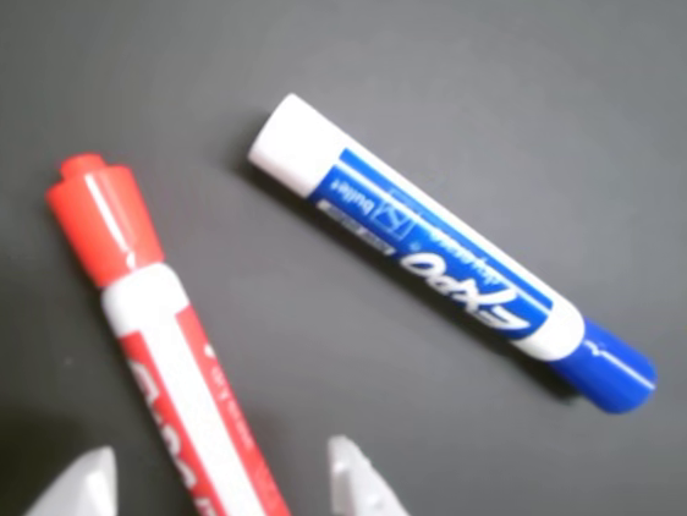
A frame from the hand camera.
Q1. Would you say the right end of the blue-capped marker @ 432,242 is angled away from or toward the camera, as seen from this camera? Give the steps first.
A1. Ends: right 645,399; left 267,121
Axis, left to right (right, down, forward): [0.79, 0.56, 0.23]
Result: away from the camera

